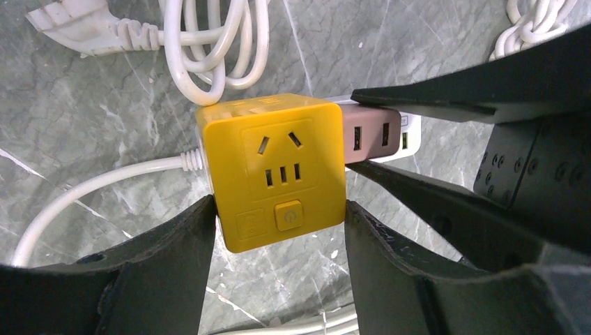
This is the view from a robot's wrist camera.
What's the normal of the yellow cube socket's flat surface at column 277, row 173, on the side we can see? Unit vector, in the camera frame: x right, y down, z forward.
[0.32, 0.26, -0.91]

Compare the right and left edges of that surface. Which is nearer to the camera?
Left

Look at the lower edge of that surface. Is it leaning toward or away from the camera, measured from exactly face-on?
Away

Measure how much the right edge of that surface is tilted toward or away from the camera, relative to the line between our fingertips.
Away by 19°

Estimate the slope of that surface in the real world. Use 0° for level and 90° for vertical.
3°

